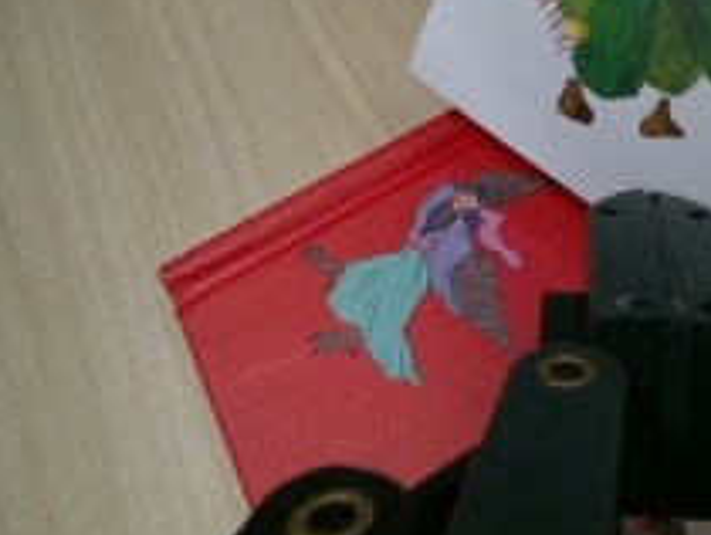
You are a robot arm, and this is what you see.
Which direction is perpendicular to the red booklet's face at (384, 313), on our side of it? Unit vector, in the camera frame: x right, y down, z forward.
[-0.31, -0.43, -0.85]
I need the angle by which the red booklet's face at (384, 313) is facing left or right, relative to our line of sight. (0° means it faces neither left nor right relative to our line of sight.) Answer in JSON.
{"direction": "left", "degrees": 18}
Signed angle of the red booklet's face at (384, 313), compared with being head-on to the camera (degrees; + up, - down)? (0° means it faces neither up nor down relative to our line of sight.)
23
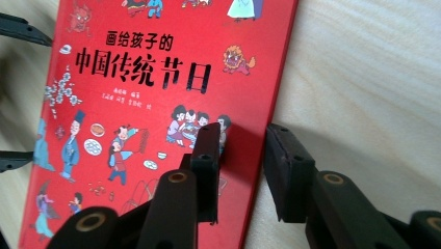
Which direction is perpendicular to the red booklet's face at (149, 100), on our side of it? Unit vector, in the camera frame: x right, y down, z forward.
[-0.37, -0.02, -0.93]
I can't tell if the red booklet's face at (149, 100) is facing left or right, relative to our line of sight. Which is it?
Left
